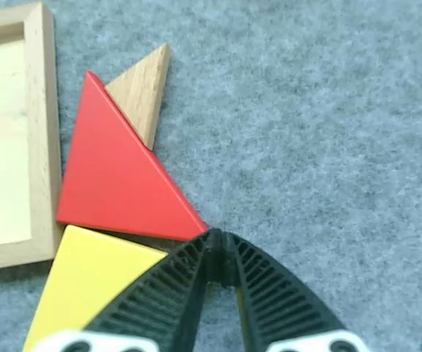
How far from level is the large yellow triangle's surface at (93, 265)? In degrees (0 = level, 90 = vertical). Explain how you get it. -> Normal (right, down, forward): x=-0.19, y=-0.25, z=-0.95
Up: x=-0.18, y=-0.17, z=-0.97
Result: 5°
